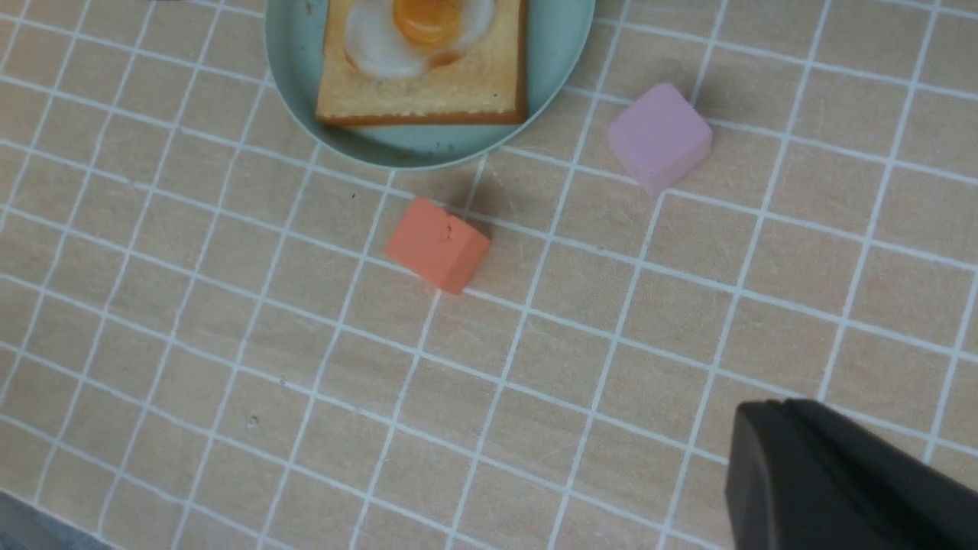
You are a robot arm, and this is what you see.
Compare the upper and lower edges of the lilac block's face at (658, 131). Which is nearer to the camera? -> Lower
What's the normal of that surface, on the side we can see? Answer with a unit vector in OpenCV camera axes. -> (-0.25, -0.16, -0.95)
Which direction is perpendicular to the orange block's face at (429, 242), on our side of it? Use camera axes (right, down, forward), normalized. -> (-0.25, -0.14, -0.96)
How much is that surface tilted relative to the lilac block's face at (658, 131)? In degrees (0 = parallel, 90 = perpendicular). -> 2°
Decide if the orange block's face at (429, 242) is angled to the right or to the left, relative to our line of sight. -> Left
